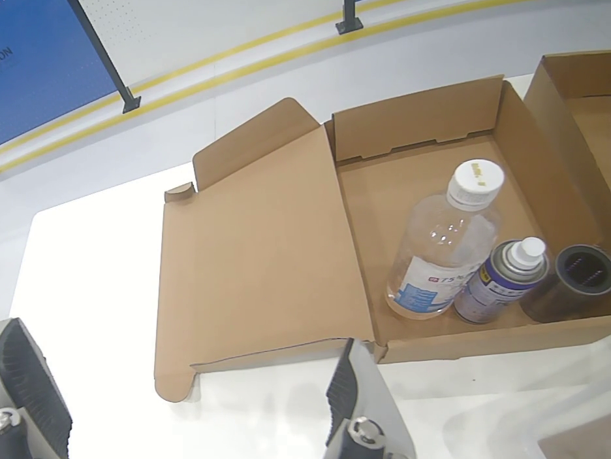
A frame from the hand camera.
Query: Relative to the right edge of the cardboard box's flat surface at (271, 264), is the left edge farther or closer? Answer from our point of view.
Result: Farther
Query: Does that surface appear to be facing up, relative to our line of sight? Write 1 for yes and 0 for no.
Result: 1
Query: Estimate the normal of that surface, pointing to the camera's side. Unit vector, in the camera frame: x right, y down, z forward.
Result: (-0.30, -0.55, -0.78)
